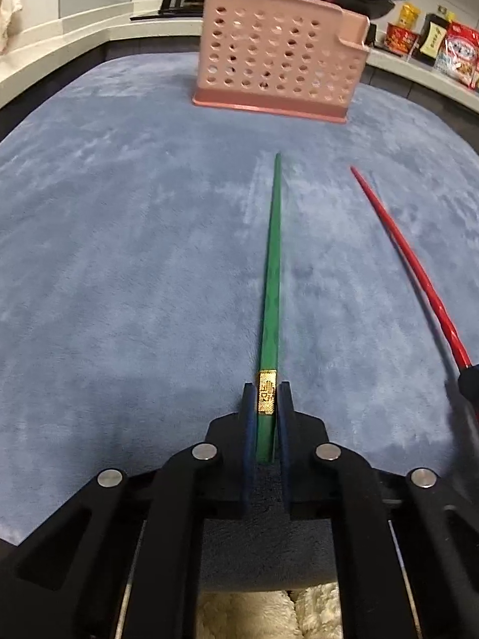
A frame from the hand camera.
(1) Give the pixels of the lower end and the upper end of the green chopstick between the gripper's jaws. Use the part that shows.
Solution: (264, 463) and (277, 153)
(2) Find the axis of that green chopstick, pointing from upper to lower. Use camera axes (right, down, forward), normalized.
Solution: [-0.09, 0.84, -0.54]
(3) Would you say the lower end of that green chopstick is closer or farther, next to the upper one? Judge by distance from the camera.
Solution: Closer
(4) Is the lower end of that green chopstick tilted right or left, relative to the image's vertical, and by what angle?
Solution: Left by 2°
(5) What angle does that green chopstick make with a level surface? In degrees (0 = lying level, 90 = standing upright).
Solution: 3°
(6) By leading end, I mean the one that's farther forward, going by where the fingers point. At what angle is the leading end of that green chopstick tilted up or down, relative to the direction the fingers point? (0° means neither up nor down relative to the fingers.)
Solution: Up by 40°
